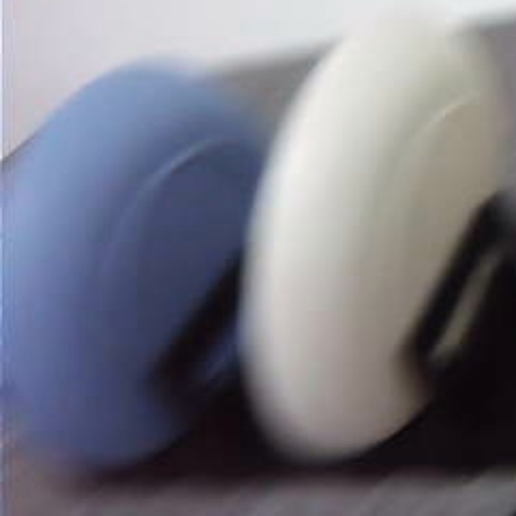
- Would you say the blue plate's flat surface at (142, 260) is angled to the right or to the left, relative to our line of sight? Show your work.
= Normal (right, down, forward): x=0.85, y=0.10, z=-0.52
Result: Right
